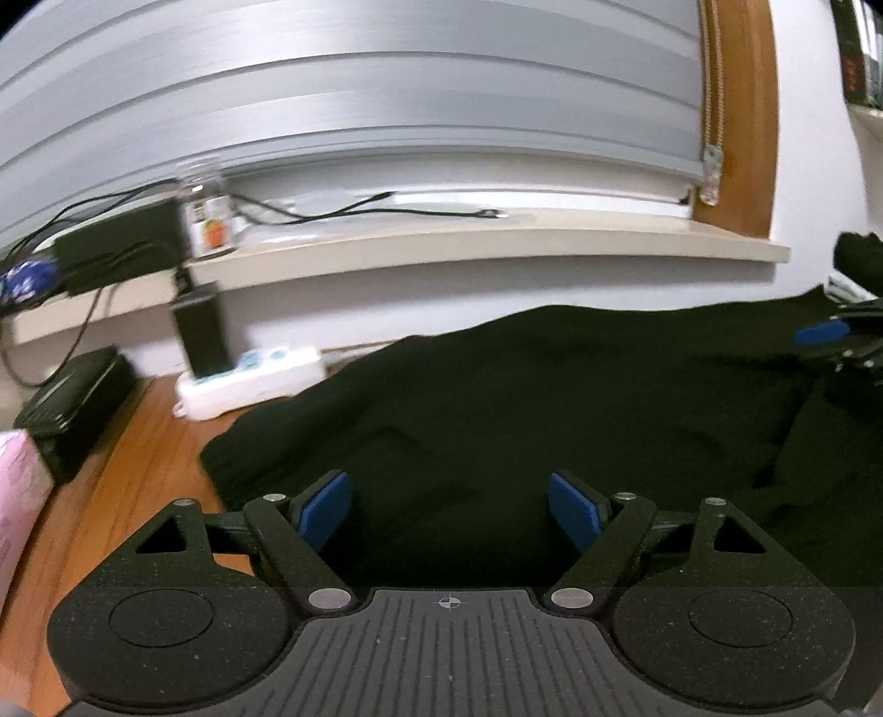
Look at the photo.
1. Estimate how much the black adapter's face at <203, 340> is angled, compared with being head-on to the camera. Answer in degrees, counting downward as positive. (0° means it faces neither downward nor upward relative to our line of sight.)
22
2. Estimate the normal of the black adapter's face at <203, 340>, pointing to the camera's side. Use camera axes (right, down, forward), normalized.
x=0.43, y=0.41, z=-0.80
